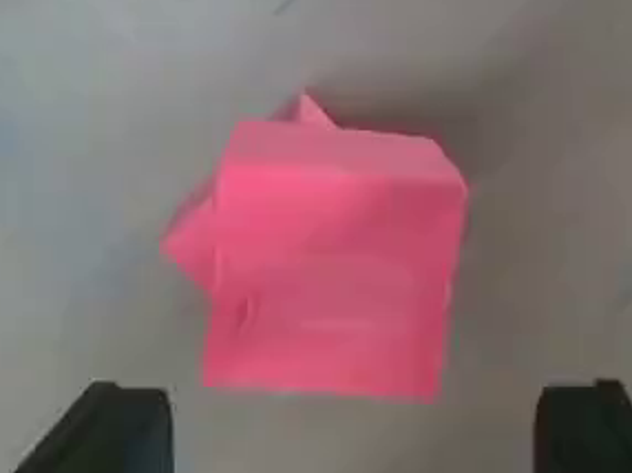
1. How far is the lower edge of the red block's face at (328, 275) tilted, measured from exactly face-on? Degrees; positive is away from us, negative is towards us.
17
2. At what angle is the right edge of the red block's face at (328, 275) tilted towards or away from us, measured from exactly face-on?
Away by 2 deg
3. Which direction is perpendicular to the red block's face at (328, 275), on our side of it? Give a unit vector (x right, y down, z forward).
(0.02, 0.26, -0.97)
